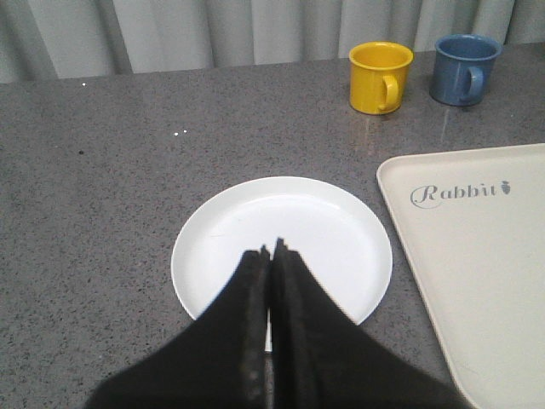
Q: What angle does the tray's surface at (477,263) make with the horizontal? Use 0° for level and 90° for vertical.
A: 1°
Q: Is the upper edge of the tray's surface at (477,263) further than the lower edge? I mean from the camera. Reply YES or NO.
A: YES
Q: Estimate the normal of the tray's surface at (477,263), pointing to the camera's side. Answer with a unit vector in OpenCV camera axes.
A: x=-0.09, y=-0.72, z=-0.69
